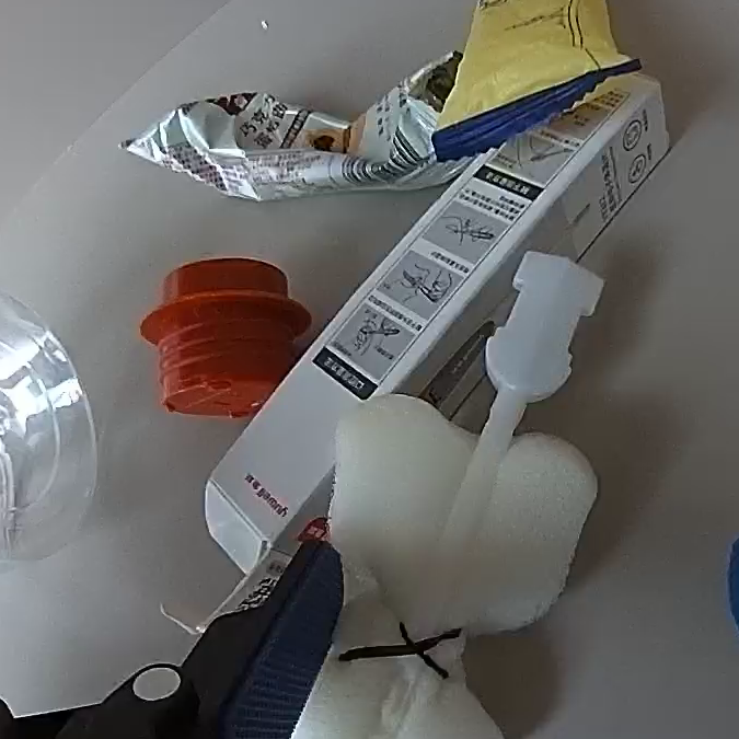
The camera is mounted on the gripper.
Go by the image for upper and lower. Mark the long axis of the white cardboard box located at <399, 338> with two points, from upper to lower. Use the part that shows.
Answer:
<652, 80> and <166, 612>
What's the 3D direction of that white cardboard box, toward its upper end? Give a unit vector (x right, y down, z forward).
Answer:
x=0.67, y=-0.74, z=0.07
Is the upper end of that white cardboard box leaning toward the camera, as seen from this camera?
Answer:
No.
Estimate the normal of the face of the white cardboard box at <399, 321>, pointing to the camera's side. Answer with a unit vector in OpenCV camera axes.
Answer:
x=-0.45, y=-0.46, z=-0.77
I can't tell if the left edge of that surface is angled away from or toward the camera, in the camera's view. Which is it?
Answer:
Away.
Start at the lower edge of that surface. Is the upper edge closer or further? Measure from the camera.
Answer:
Further.
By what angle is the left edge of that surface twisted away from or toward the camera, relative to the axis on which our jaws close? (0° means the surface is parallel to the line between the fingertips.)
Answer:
15 degrees away.
